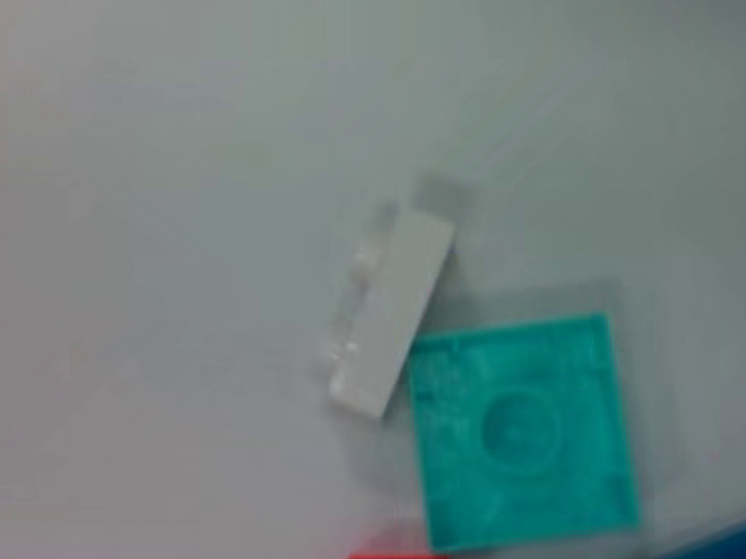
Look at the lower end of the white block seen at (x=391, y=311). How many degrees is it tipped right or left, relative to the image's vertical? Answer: left by 23 degrees
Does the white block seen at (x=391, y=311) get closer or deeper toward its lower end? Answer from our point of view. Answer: closer
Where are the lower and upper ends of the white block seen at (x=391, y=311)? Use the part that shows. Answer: (x=350, y=408) and (x=431, y=216)
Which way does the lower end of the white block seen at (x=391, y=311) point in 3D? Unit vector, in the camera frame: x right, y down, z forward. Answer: x=-0.39, y=0.90, z=-0.19
